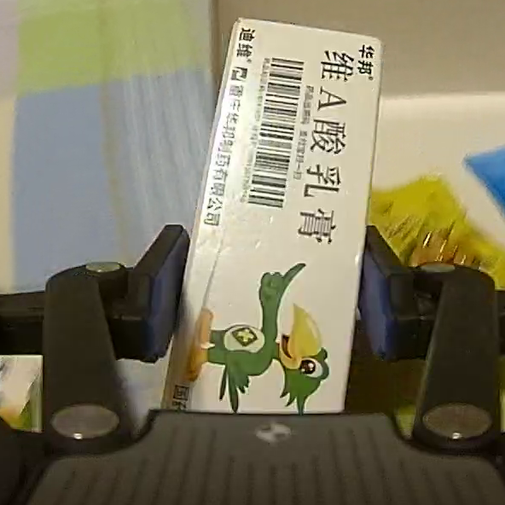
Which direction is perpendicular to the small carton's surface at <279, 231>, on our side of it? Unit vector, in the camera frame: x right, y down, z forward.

(0.00, -0.16, -0.99)

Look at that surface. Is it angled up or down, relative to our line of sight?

Up

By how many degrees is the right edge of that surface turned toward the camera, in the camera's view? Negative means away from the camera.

-2

